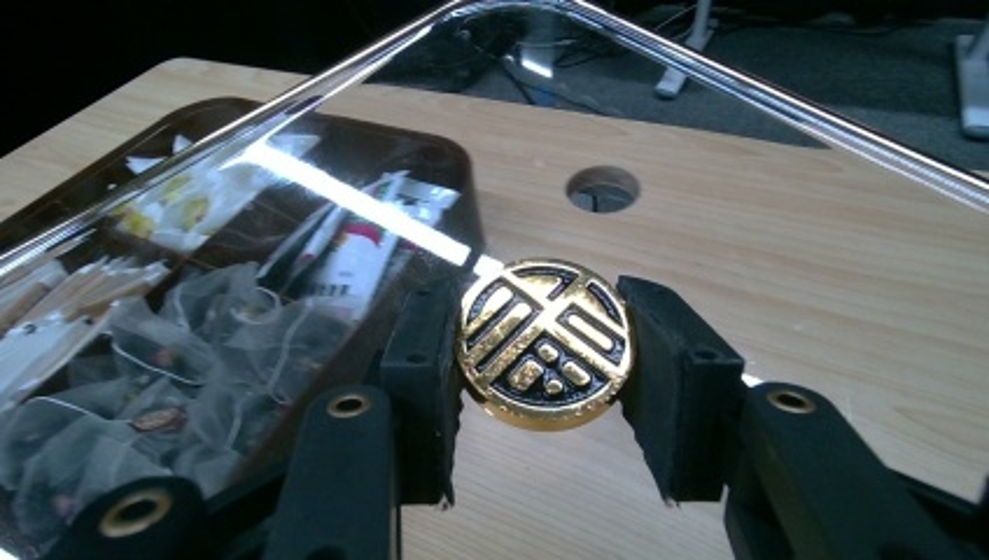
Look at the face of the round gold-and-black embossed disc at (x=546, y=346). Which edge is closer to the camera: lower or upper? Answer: Lower.
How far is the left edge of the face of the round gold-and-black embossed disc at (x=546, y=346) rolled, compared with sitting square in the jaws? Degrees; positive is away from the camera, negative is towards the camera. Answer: 7
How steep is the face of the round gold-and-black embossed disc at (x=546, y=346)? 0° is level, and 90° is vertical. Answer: 9°.
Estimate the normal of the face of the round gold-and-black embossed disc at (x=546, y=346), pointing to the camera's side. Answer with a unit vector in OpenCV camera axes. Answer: x=-0.11, y=-0.52, z=-0.84
